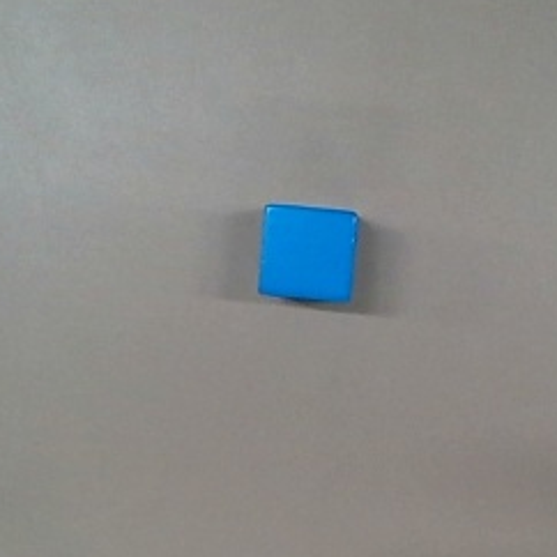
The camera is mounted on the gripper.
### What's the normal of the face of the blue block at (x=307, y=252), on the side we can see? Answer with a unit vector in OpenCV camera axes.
[-0.06, 0.01, -1.00]

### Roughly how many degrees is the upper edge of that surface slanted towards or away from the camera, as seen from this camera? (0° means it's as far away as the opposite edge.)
away from the camera by 1°

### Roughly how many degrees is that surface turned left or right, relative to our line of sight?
left by 2°

